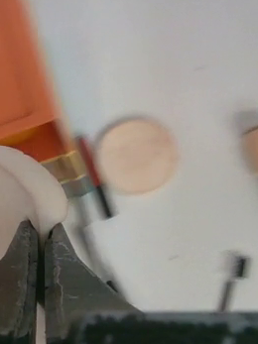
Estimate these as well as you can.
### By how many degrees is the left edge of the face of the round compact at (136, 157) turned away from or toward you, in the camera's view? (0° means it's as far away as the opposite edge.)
0 degrees

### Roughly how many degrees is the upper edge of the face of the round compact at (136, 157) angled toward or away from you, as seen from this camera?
away from me by 18 degrees

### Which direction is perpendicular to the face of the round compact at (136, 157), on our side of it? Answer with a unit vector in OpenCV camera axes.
[-0.01, -0.28, -0.96]

